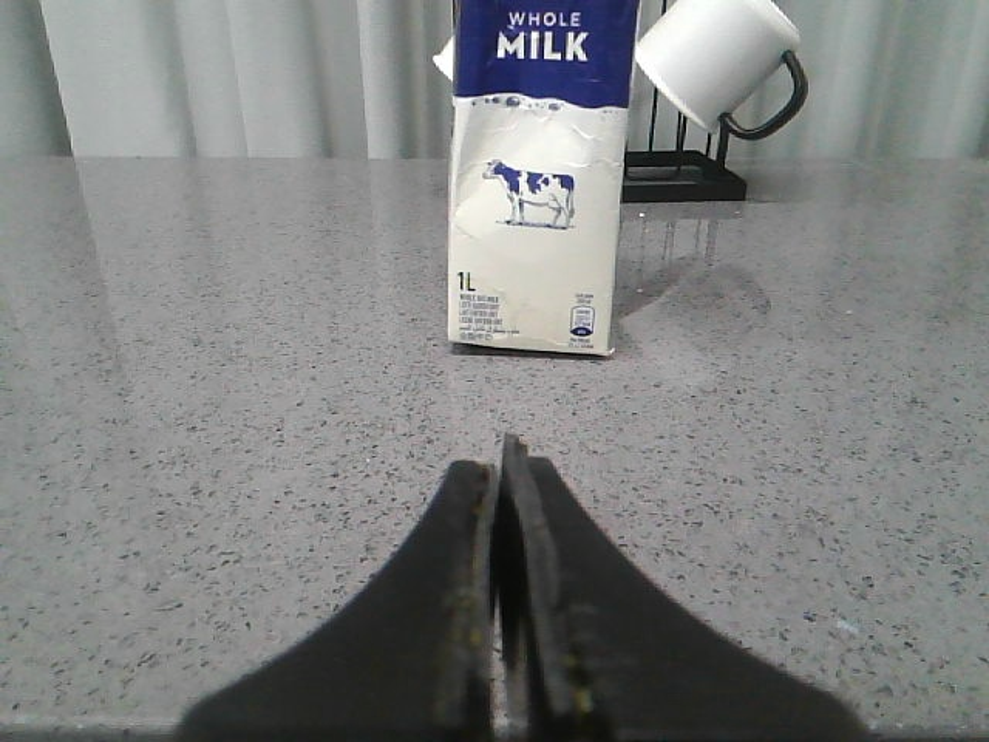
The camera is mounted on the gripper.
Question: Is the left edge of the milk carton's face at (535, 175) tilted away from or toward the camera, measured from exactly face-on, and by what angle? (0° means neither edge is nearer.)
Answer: 7 degrees away

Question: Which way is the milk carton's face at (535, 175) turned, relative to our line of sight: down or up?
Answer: down

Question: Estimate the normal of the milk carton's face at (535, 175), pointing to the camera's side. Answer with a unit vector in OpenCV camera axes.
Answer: x=-0.17, y=0.43, z=-0.89

